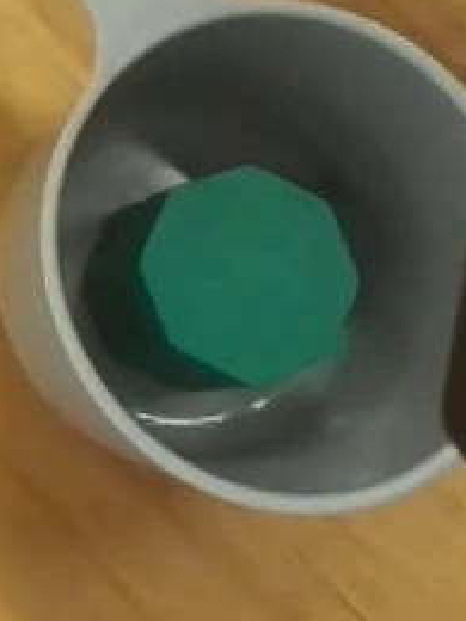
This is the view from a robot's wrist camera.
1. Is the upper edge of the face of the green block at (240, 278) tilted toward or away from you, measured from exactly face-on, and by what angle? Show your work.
Normal (right, down, forward): x=0.30, y=-0.08, z=-0.95
Result: away from me by 6 degrees
